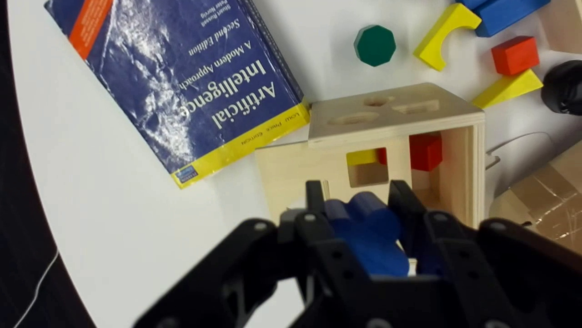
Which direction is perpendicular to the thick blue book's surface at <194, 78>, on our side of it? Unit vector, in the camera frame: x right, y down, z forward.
[-0.08, 0.37, -0.93]
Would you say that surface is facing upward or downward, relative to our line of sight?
downward
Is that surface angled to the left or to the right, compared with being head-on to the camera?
to the left
